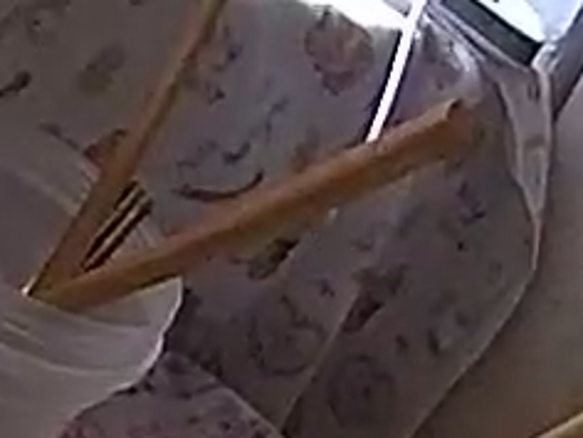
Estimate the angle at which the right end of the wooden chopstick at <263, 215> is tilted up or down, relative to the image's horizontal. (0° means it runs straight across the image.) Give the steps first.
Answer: Ends: right <477, 112>; left <43, 306>
Result: 24 deg up
